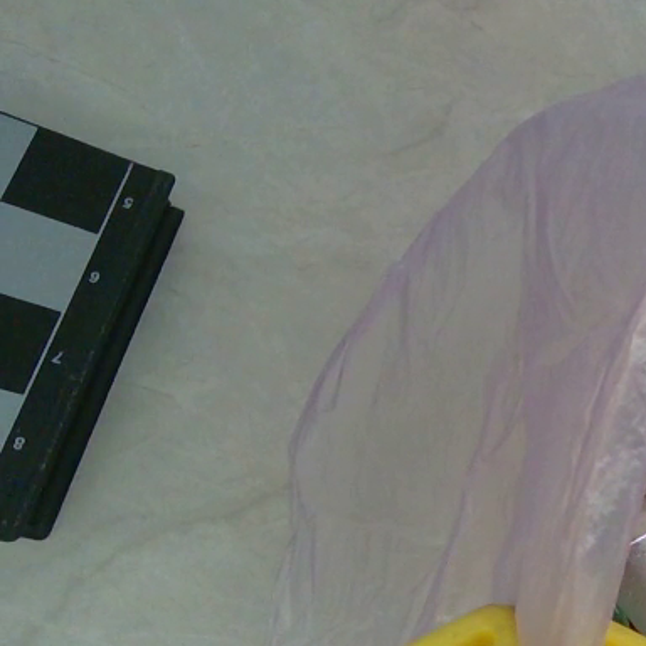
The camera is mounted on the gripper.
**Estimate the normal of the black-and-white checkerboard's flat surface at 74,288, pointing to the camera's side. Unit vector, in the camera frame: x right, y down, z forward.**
(0.09, -0.28, -0.96)

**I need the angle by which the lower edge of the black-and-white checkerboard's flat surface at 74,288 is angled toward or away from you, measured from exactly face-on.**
toward by 19 degrees

